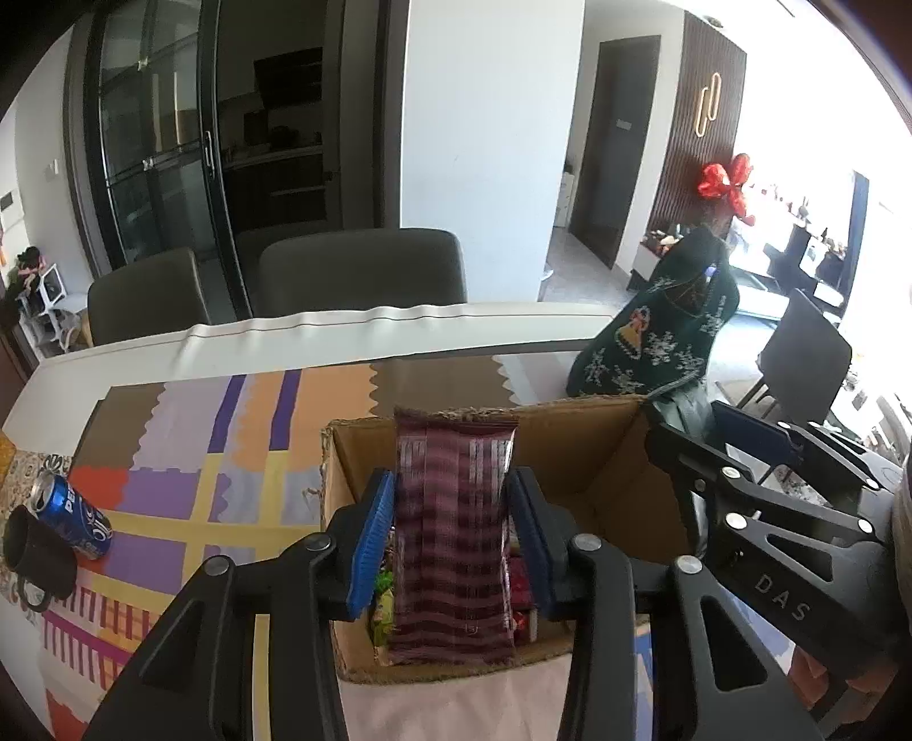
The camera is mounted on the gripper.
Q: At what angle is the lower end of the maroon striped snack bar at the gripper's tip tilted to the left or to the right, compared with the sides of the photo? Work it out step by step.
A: Ends: lower <451, 665>; upper <453, 411>
Result: 1° to the left.
